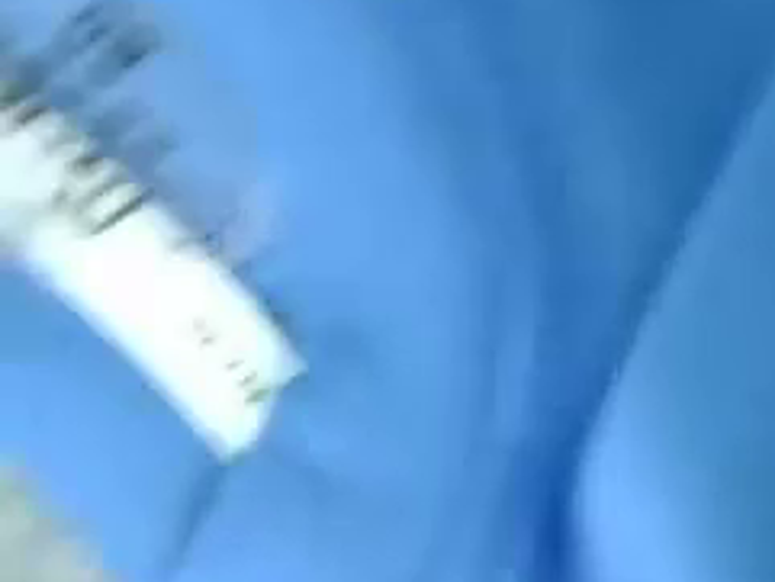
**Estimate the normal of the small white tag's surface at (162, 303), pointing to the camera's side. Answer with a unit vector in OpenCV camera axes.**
x=-0.30, y=0.37, z=-0.88

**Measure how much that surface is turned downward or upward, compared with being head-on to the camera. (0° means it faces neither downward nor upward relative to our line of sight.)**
Down by 25 degrees.

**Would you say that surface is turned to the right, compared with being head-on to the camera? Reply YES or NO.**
NO

